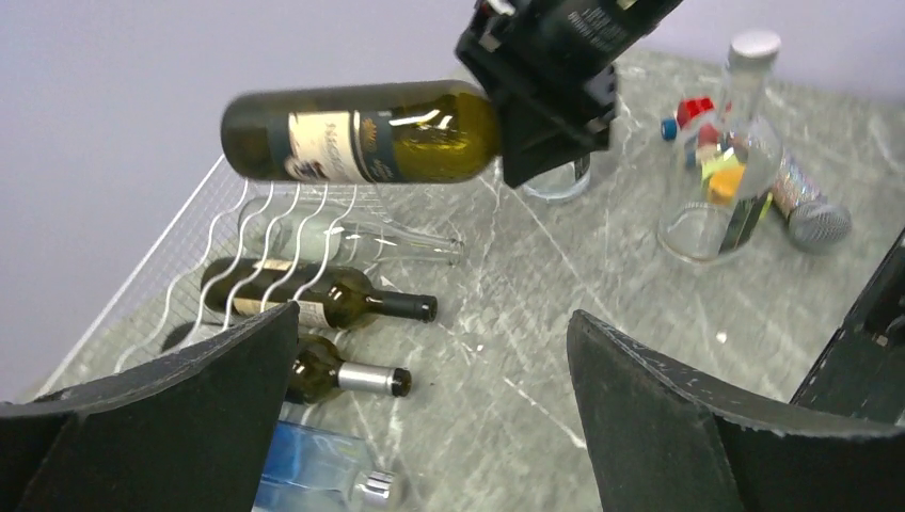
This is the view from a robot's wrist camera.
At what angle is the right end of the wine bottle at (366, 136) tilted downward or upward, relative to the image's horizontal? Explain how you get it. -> Ends: right (498, 126); left (222, 146)
Result: up by 4°
